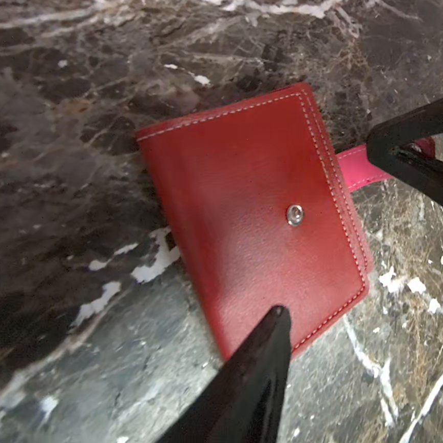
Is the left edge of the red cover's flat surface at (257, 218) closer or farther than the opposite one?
Closer.

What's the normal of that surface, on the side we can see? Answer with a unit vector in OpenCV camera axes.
(0.22, 0.05, -0.97)

